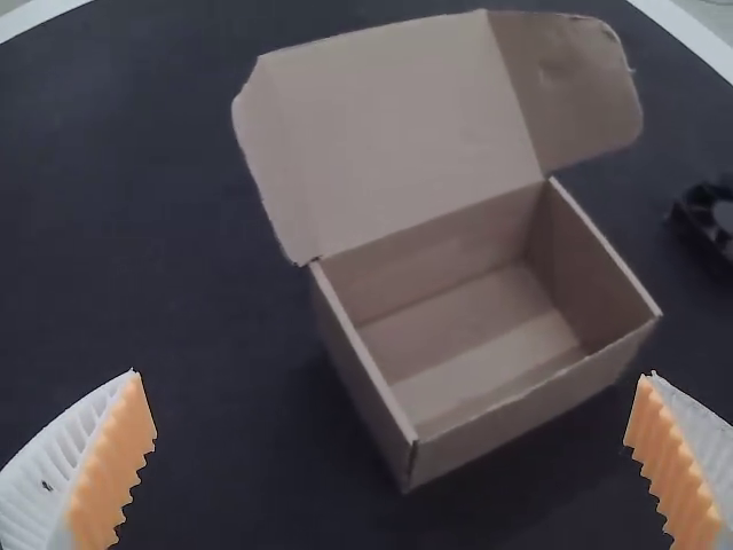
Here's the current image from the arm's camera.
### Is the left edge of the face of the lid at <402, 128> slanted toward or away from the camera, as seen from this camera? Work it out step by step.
Normal (right, down, forward): x=0.30, y=0.06, z=-0.95
Result: toward the camera

